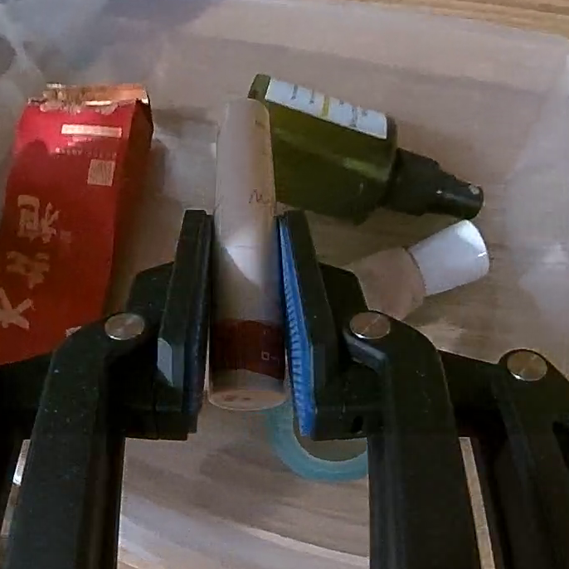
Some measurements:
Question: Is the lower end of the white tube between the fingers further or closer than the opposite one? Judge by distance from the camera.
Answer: Closer

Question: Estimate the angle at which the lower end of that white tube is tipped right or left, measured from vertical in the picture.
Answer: 2 degrees right

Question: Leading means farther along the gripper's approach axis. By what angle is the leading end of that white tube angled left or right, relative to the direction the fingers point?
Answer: 1 degree left

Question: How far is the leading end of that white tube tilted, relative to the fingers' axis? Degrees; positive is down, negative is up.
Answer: -22

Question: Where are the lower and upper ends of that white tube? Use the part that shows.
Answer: (x=249, y=411) and (x=241, y=98)

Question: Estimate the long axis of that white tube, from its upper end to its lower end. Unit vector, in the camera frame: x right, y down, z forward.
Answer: [0.07, 0.84, -0.53]

